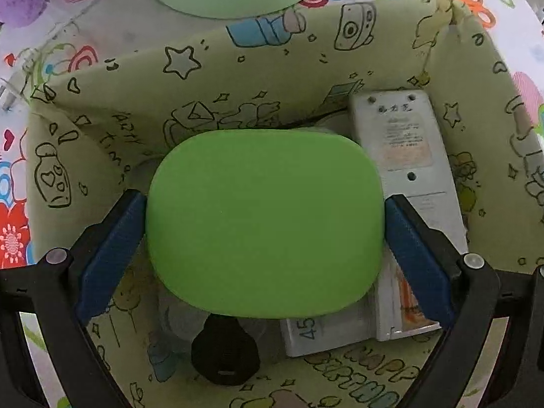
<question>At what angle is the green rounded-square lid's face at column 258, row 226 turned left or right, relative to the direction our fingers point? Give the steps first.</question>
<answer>Normal (right, down, forward): [0.02, -0.02, -1.00]
Fingers: [-0.04, -0.55, 0.84]
Result: 2° left</answer>
